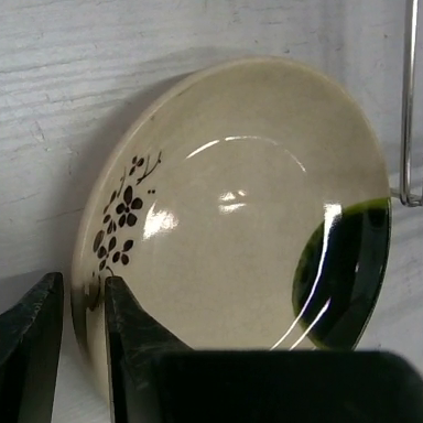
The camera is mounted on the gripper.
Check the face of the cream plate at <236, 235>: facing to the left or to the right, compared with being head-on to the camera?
to the right
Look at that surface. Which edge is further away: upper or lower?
the lower edge
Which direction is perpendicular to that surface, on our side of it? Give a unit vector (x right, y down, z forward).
(0.59, 0.16, -0.79)
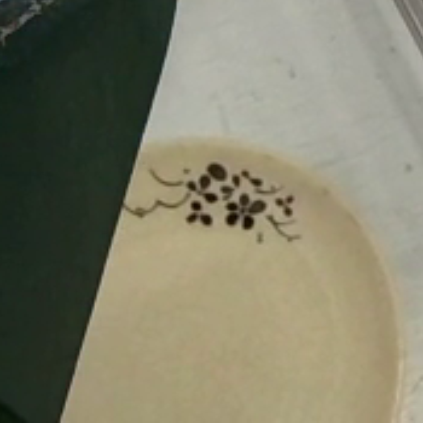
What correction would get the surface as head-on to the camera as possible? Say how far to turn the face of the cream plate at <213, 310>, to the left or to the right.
turn it 7° to the right
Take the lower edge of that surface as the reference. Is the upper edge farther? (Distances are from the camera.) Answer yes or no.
yes
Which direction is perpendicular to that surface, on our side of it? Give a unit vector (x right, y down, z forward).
(-0.12, -0.36, -0.93)
